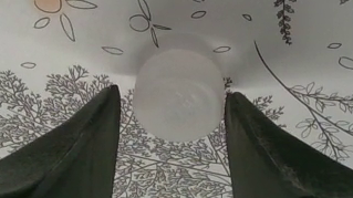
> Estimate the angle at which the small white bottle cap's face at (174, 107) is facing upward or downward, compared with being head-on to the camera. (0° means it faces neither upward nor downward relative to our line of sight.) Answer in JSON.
{"direction": "down", "degrees": 27}
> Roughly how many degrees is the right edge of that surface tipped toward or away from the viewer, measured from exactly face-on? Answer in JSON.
{"direction": "away", "degrees": 3}
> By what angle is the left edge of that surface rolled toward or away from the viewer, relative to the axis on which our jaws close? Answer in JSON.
{"direction": "toward", "degrees": 3}
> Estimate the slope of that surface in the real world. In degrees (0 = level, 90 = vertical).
14°.
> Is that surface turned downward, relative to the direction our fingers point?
No.
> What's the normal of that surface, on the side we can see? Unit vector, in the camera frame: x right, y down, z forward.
[0.05, 0.44, -0.90]
